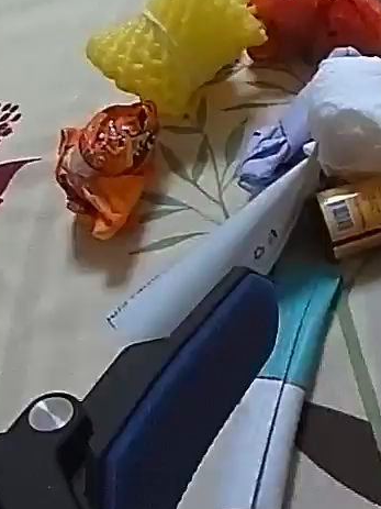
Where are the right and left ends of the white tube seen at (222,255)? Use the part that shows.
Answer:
(326,172) and (120,338)
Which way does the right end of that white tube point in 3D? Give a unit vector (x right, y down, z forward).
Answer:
(0.79, -0.61, 0.10)
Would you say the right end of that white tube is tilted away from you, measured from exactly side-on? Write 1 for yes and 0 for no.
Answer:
1
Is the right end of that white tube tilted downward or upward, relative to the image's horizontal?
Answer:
Up.
